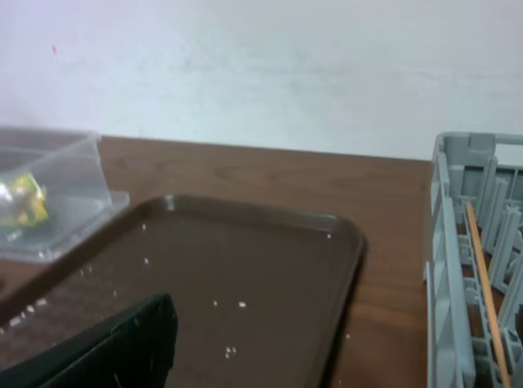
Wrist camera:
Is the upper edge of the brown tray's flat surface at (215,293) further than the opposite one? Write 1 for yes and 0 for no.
1
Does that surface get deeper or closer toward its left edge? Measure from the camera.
Deeper.
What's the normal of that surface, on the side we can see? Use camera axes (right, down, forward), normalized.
(-0.12, -0.87, -0.48)
